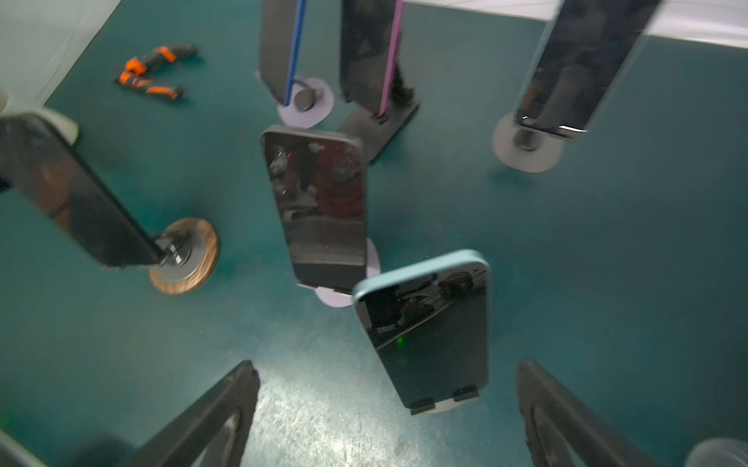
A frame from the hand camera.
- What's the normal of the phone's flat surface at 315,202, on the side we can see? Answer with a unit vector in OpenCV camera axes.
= (-0.18, 0.67, -0.72)
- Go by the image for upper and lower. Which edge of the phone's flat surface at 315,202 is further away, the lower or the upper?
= The lower edge.
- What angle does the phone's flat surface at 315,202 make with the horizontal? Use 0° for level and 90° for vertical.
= 59°.
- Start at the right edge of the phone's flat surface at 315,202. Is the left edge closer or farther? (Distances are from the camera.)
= Farther.
